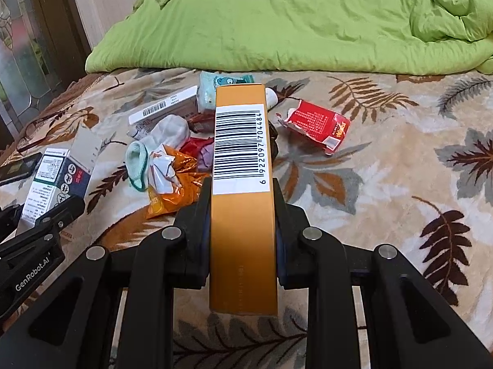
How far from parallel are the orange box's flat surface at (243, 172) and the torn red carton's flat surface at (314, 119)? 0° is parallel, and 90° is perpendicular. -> 19°
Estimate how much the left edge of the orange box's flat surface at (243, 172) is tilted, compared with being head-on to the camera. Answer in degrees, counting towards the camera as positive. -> -4
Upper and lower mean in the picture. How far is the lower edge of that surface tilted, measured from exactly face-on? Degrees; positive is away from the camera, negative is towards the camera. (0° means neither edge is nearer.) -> -22
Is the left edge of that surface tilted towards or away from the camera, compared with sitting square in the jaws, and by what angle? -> 5° away from the camera
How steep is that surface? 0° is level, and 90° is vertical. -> 23°
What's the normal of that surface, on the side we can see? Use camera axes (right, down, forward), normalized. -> [-0.05, -0.33, -0.94]
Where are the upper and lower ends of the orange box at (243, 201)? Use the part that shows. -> (240, 84) and (245, 316)
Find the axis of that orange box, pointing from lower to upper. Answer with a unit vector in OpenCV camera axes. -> [-0.03, -0.95, 0.31]
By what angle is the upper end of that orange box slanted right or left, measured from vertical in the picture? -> 1° left
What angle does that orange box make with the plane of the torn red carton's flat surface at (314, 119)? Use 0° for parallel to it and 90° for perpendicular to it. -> 5°
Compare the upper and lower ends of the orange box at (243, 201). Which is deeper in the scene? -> The upper end
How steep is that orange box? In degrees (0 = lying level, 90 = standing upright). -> 24°
